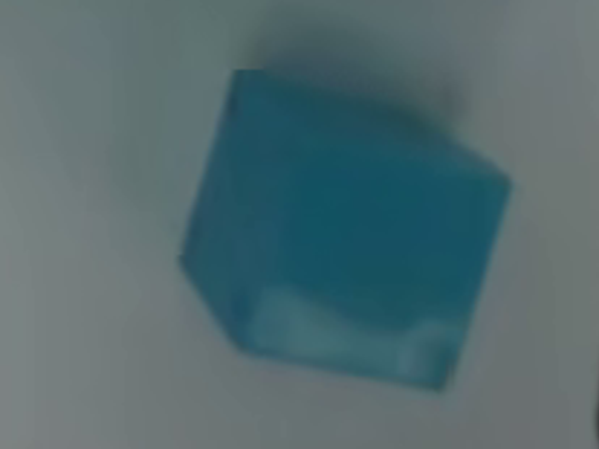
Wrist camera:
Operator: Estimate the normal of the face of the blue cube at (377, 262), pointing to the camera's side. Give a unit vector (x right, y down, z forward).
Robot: (0.32, 0.28, -0.91)
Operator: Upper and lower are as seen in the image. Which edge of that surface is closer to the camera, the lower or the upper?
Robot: the upper edge
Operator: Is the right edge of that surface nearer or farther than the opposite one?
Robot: farther
